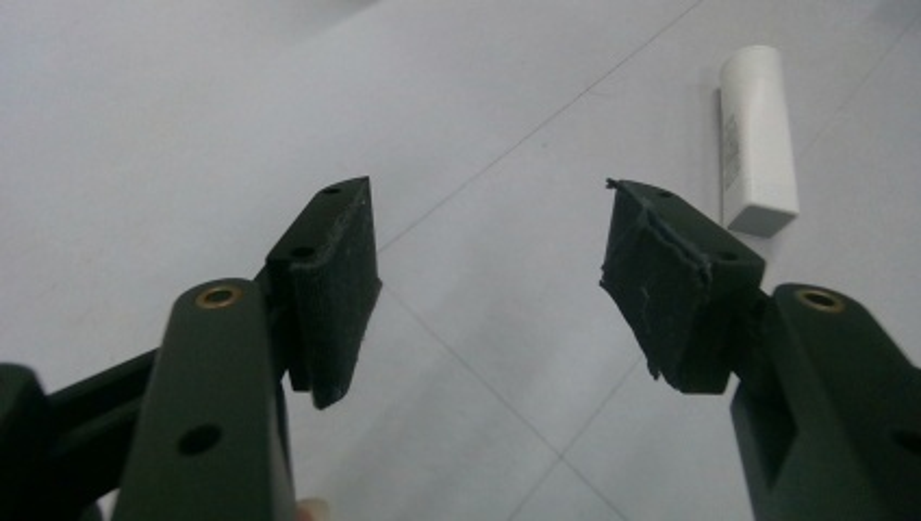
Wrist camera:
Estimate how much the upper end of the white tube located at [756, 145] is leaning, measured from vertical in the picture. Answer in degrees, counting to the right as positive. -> -4
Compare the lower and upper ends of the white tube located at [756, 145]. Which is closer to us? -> lower
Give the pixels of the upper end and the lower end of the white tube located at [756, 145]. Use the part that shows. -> [749, 46] and [762, 238]
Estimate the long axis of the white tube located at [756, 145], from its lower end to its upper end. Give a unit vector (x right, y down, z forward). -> [0.23, -0.86, 0.45]
